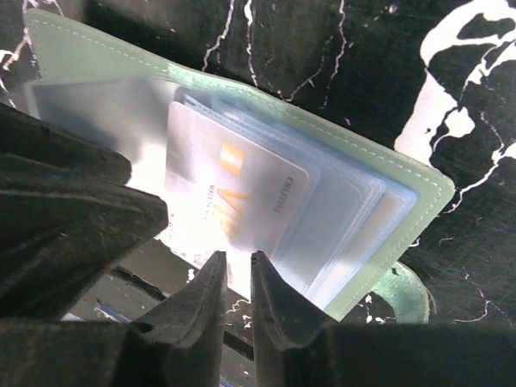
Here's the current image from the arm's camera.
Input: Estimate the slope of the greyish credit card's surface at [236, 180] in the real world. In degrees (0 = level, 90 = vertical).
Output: 2 degrees
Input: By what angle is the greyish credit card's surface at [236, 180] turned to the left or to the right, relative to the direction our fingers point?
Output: to the left by 27 degrees
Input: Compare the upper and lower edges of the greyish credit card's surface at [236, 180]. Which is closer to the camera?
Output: the upper edge
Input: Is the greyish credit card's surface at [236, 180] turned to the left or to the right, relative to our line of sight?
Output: to the left
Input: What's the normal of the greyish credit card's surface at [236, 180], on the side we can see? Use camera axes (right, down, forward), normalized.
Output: [-0.41, 0.55, -0.72]
